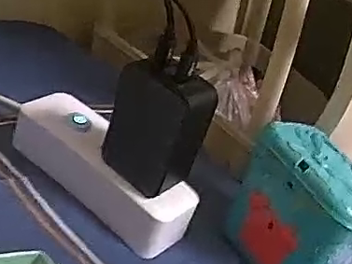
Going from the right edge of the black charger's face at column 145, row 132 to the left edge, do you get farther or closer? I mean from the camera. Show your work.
Normal (right, down, forward): x=-0.46, y=0.28, z=-0.84
Result: Farther
